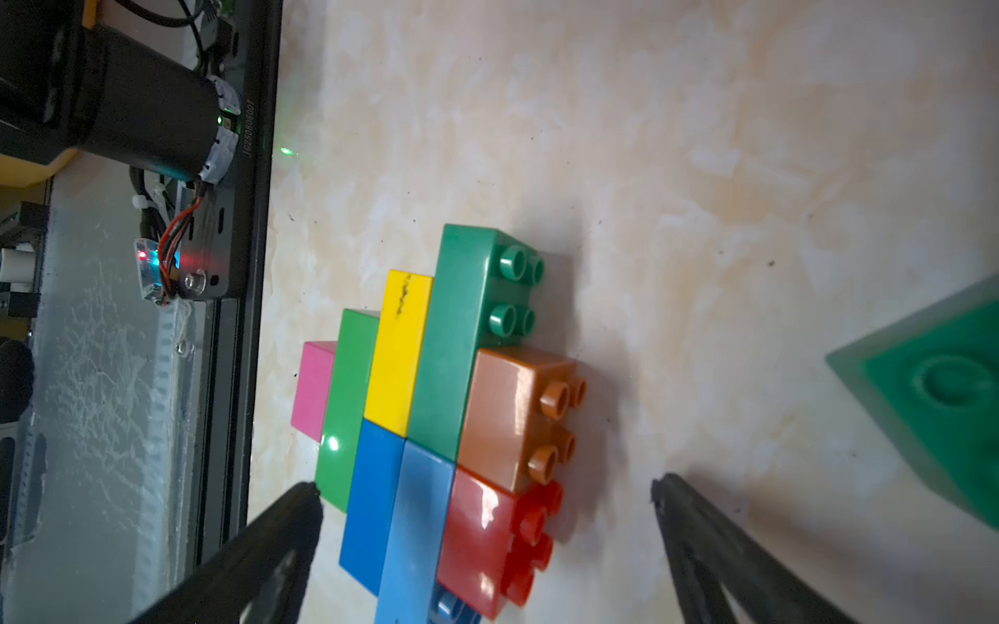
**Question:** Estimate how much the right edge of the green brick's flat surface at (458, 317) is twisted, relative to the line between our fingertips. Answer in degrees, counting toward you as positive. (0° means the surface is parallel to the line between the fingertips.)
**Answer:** 26

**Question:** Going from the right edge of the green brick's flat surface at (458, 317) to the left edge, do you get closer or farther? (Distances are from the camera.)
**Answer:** farther

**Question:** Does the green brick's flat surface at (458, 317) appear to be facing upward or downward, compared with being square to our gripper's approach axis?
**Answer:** up

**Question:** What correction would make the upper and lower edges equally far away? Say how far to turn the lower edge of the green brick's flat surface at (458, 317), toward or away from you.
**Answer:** turn it away from me by 4°

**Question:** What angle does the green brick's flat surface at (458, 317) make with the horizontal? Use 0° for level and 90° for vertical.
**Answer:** 2°

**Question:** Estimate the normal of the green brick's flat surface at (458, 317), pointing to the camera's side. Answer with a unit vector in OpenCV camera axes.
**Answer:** x=-0.42, y=-0.08, z=-0.91

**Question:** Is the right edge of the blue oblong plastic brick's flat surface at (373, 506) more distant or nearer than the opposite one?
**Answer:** nearer

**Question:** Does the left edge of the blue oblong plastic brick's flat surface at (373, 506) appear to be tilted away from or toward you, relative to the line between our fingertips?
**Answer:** away

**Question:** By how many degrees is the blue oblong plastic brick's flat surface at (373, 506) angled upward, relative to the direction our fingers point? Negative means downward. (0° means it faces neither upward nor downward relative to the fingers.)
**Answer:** 30

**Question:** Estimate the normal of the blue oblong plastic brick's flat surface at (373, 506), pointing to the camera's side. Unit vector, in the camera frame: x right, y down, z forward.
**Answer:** x=-0.44, y=-0.03, z=-0.90

